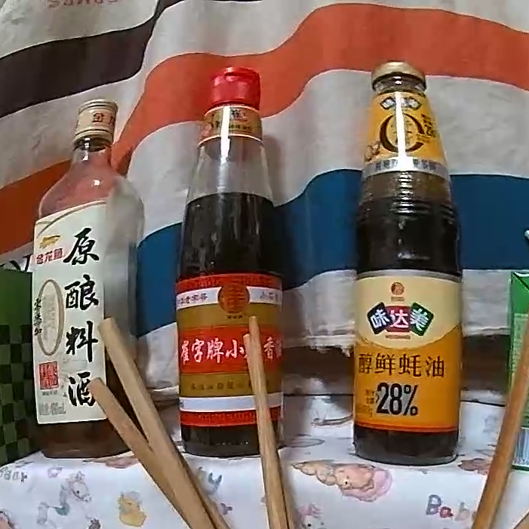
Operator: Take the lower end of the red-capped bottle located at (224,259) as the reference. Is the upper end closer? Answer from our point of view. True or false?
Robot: false
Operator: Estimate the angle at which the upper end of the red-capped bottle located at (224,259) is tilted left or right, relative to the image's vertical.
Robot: right by 4°
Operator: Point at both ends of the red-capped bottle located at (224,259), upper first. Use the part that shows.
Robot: (242,67) and (218,456)
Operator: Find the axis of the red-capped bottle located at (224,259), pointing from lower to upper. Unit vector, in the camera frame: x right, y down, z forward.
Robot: [0.03, -0.95, 0.30]
